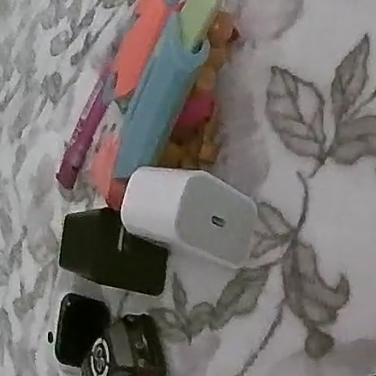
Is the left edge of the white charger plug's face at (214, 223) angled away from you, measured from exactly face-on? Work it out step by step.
Normal (right, down, forward): (0.60, 0.10, -0.79)
Result: No
